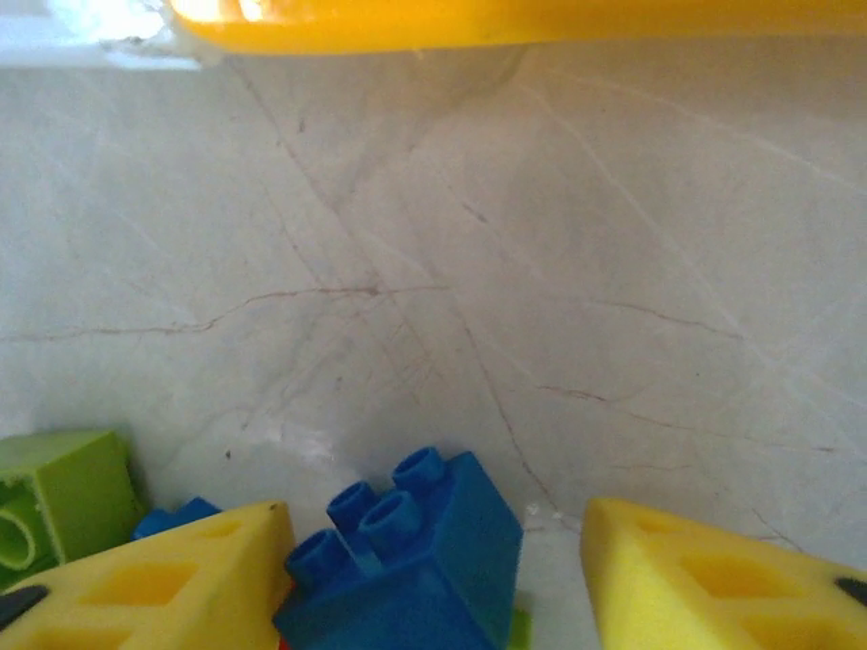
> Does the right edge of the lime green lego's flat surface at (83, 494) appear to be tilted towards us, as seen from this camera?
nope
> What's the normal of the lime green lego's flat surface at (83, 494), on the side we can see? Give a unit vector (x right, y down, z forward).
[0.96, -0.13, -0.26]
